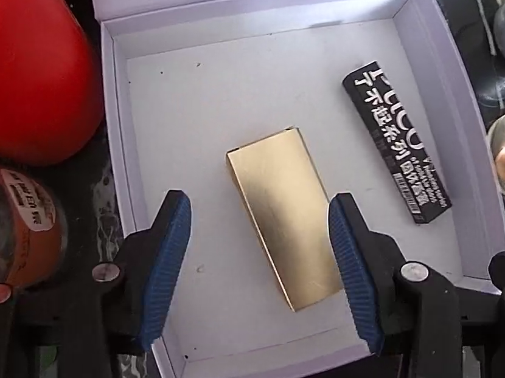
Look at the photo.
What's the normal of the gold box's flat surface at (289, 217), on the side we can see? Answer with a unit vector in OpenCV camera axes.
[0.11, -0.07, -0.99]
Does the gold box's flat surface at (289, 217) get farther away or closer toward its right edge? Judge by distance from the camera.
Farther away
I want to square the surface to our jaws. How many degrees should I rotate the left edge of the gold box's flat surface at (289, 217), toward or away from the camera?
Turn it away from the camera by 6°
